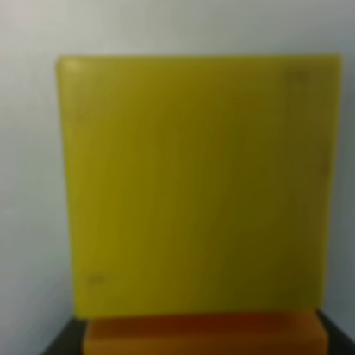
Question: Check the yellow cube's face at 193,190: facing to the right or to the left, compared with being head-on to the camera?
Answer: To the right.

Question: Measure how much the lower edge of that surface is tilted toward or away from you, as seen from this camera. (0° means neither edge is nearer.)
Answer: 19 degrees away from me.

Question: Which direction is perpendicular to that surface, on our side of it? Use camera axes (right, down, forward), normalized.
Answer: [0.11, 0.30, -0.95]

